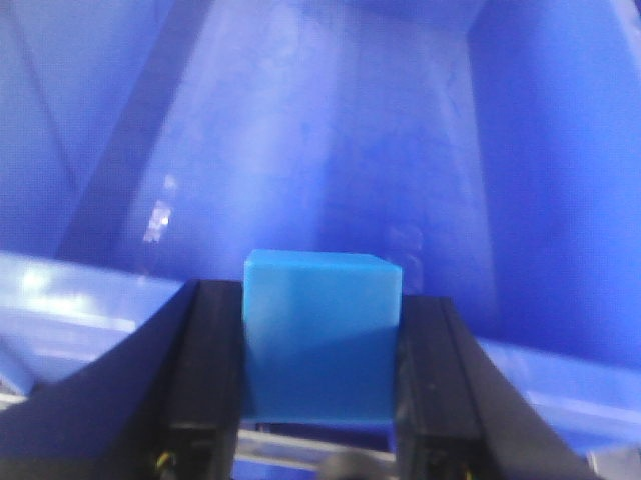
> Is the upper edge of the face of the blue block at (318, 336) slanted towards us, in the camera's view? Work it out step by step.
Normal (right, down, forward): x=0.04, y=0.28, z=-0.96
Result: yes
